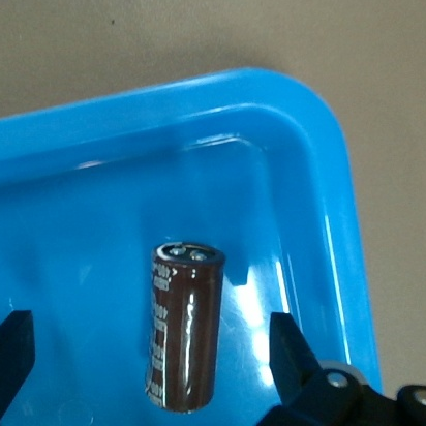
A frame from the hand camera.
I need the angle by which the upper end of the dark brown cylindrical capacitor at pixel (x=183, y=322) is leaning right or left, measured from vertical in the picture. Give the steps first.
Ends: upper (x=192, y=243); lower (x=172, y=410)
Result: right by 7 degrees
